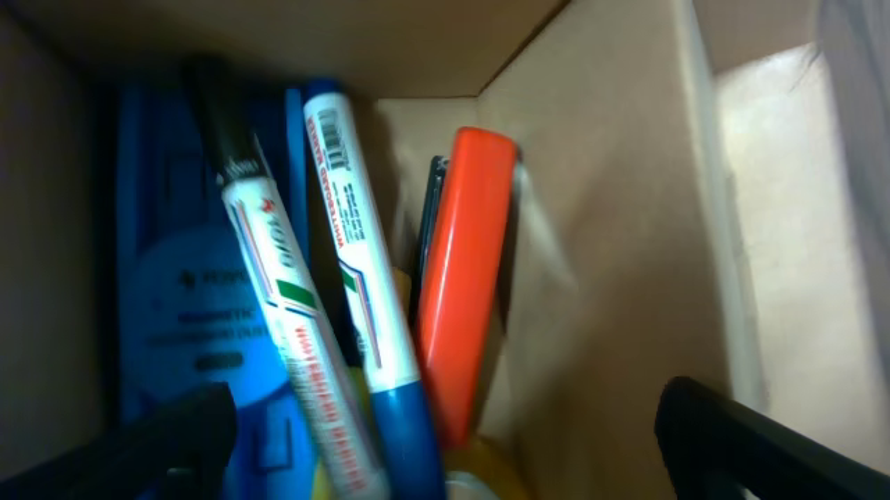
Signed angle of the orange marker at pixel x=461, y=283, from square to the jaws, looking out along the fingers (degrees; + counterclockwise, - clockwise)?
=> -9
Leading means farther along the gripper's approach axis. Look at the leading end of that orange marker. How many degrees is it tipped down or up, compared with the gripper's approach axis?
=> 62° up
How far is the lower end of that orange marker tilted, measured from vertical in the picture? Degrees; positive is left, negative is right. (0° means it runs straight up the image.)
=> 8
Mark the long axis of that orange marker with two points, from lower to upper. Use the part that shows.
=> x=438, y=445 and x=483, y=129
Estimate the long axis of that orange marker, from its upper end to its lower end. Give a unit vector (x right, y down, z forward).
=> [-0.14, 0.99, -0.05]
